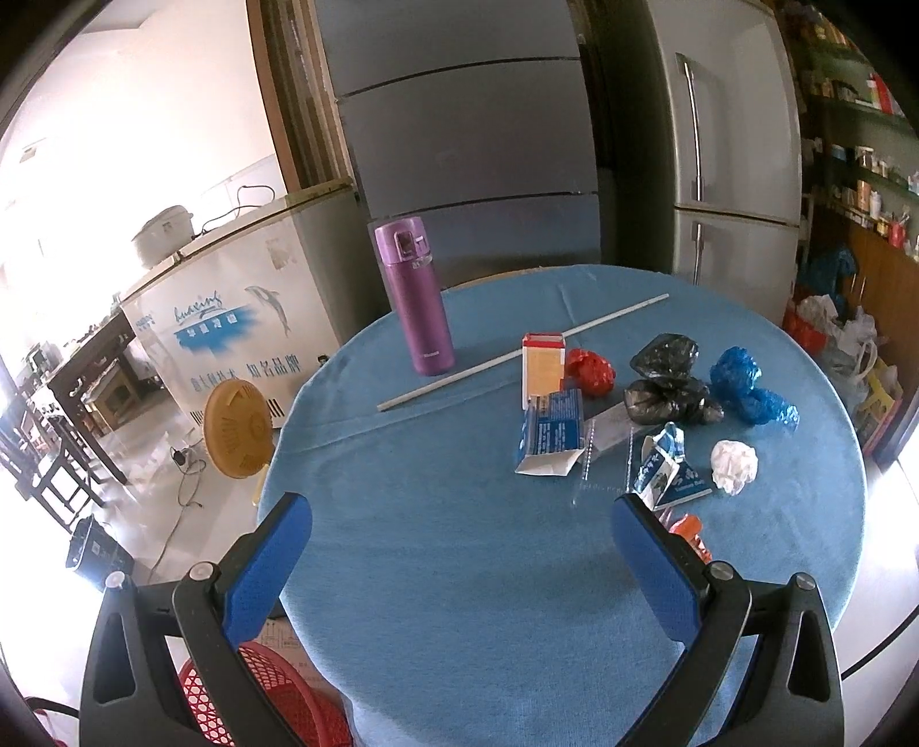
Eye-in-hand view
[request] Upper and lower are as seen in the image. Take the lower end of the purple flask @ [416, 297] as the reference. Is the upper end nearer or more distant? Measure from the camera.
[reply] nearer
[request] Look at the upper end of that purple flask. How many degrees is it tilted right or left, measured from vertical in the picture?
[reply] left by 15°
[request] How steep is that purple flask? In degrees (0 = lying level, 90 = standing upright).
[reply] 89°
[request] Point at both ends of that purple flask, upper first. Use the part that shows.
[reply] [395, 220] and [437, 374]
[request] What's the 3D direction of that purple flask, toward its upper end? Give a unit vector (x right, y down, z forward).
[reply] [-0.18, -0.78, -0.60]
